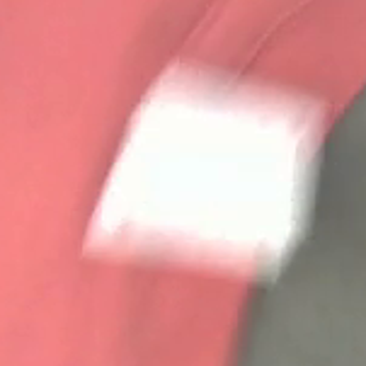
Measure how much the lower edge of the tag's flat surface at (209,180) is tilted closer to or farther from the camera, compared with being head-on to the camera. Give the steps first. Normal (right, down, forward): x=0.04, y=0.00, z=-1.00
Result: 0 degrees
